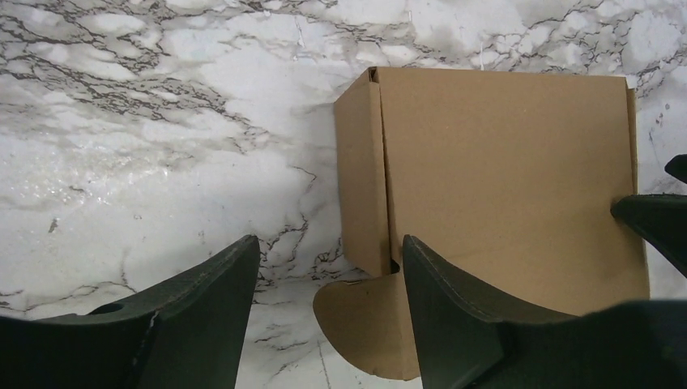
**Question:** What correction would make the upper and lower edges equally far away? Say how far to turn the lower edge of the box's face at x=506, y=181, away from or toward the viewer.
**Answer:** turn it away from the viewer by 5°

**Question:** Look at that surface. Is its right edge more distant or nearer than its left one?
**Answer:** more distant

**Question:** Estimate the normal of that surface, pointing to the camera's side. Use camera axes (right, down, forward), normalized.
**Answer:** [0.33, -0.03, -0.94]

